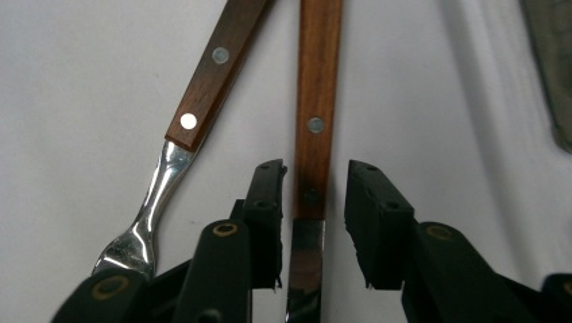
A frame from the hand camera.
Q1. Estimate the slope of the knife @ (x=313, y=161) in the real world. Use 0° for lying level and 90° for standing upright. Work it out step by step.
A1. Ends: upper (x=322, y=0); lower (x=303, y=322)
Axis, lower to upper (right, down, forward): x=0.05, y=-0.99, z=-0.12
Up: x=0.02, y=0.10, z=-0.99
Result: 1 degree.

